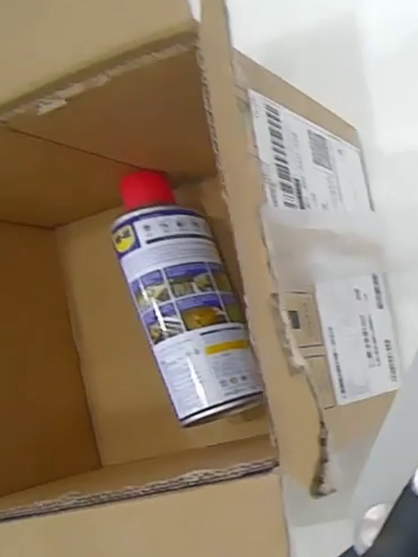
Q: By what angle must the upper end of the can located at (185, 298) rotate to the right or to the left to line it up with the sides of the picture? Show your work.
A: Ends: upper (138, 171); lower (230, 413)
Result: turn it right by 21°
